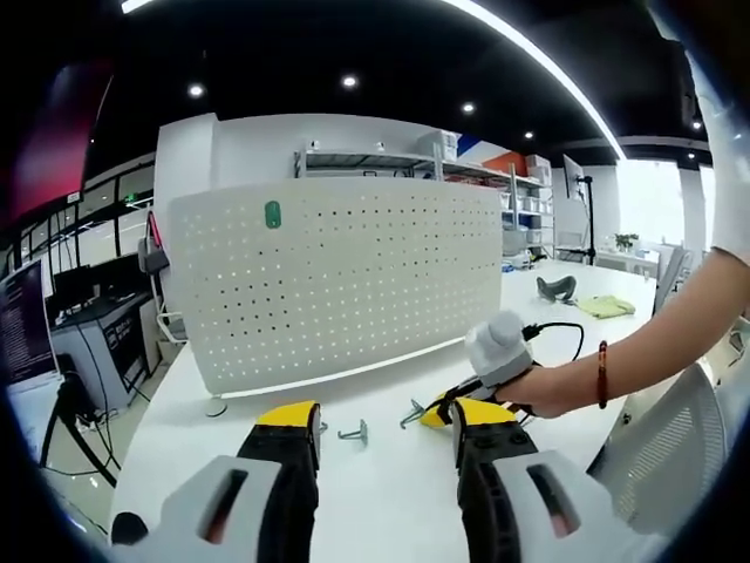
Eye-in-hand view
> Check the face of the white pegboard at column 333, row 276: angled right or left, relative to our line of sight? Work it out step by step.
Normal (right, down, forward): [0.38, 0.18, -0.91]
Result: right
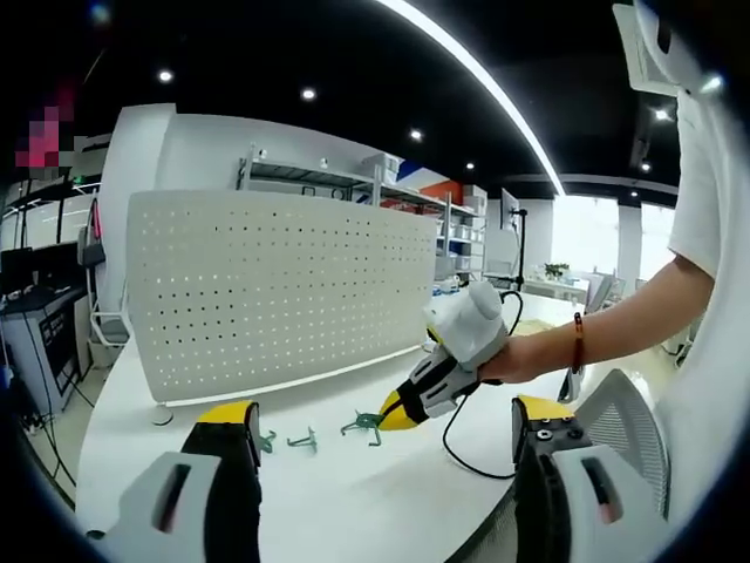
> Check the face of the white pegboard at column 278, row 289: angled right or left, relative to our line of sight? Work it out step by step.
Normal (right, down, forward): [0.62, 0.15, -0.77]
Result: right
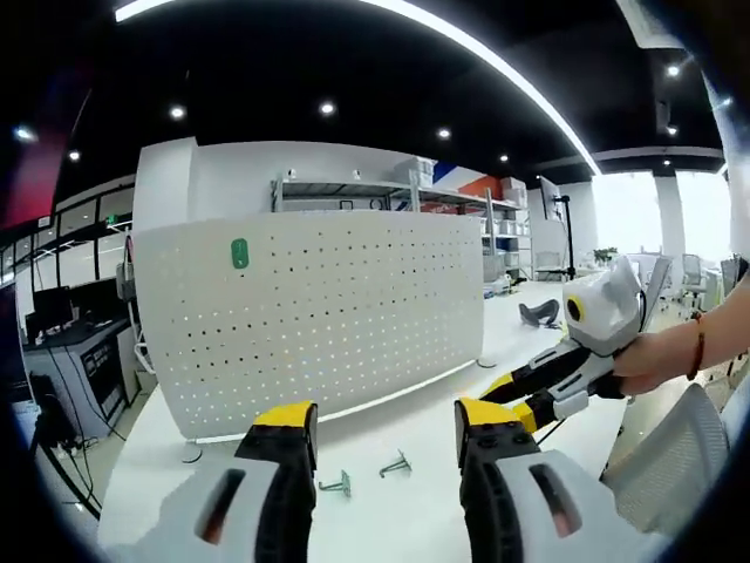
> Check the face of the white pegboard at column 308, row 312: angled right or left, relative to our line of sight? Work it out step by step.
Normal (right, down, forward): [0.46, 0.06, -0.88]
Result: right
